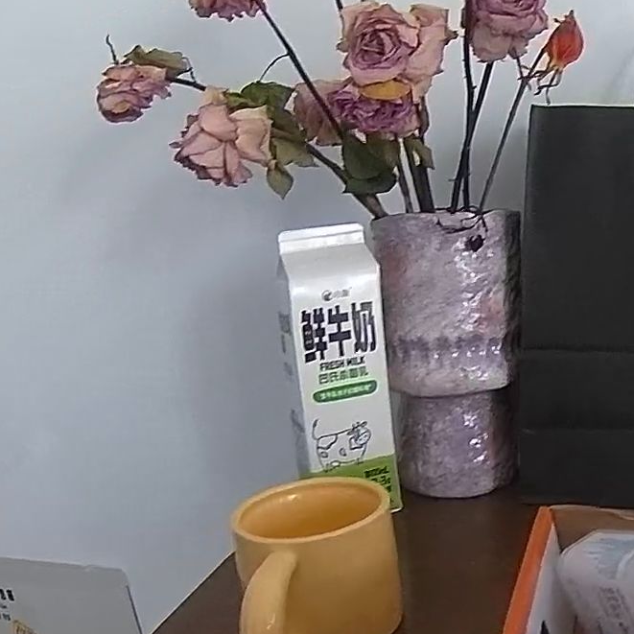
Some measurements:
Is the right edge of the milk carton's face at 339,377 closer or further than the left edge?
Further.
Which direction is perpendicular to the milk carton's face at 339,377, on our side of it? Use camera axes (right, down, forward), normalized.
x=0.21, y=0.05, z=-0.98
